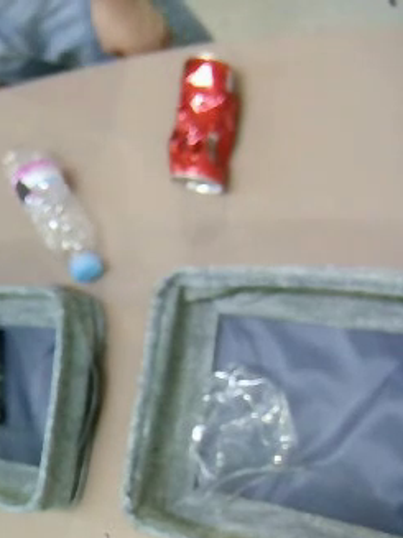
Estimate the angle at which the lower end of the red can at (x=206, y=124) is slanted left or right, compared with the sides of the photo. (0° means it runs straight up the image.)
left by 6°
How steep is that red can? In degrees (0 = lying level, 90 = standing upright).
6°
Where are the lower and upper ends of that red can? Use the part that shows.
(x=197, y=192) and (x=212, y=57)
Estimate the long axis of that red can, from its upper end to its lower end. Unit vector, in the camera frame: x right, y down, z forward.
(-0.22, 0.97, -0.04)
